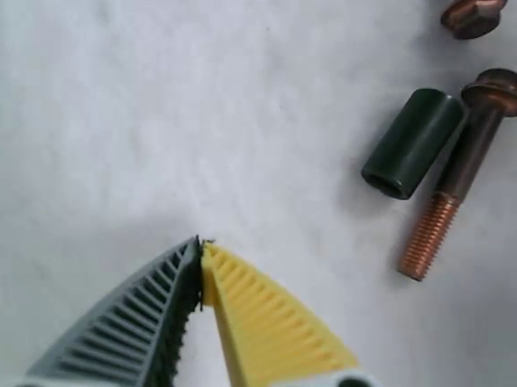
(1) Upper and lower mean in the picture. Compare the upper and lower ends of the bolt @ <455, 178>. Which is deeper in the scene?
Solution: The upper end.
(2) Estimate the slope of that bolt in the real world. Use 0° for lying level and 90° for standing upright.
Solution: 3°.
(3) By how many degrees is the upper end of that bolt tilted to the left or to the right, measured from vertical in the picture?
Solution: To the right by 25°.
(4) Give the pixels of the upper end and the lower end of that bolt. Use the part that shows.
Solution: <505, 69> and <409, 277>
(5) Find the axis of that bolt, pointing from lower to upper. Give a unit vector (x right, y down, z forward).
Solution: x=0.44, y=-0.89, z=0.07
